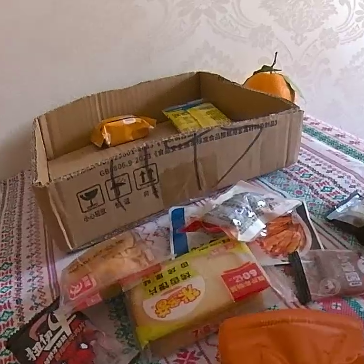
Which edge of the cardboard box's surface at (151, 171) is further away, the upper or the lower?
the lower edge

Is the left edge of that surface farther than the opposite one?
no

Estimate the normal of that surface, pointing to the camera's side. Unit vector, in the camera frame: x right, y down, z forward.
(0.40, 0.39, -0.83)

